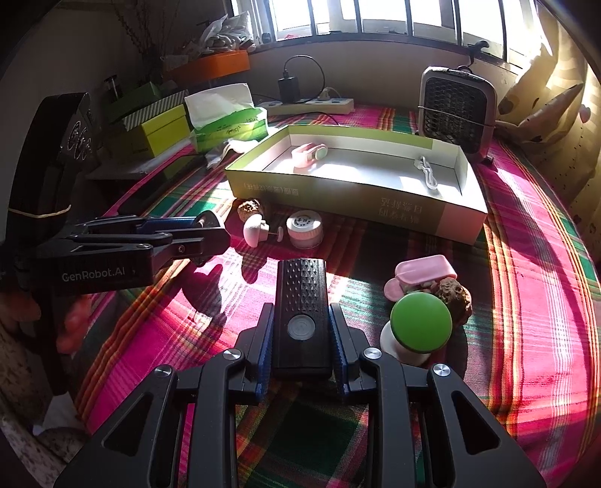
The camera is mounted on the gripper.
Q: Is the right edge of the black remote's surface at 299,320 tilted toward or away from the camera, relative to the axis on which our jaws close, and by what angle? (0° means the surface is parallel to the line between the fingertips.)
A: Toward by 4°
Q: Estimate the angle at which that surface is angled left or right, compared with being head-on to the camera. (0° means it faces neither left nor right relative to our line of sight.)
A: Left by 3°
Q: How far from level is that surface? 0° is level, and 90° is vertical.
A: 7°
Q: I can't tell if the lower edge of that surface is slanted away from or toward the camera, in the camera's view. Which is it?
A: Toward
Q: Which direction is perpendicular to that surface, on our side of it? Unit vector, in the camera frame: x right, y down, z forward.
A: [-0.05, -0.62, -0.79]
